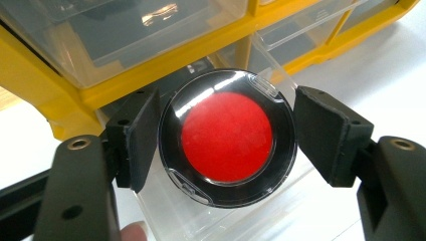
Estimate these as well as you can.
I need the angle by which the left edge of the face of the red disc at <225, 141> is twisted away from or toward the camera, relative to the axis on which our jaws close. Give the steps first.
Normal (right, down, forward): [0.01, -0.12, -0.99]
Line between the fingertips: [1.00, 0.00, 0.00]
Result: toward the camera by 1 degree

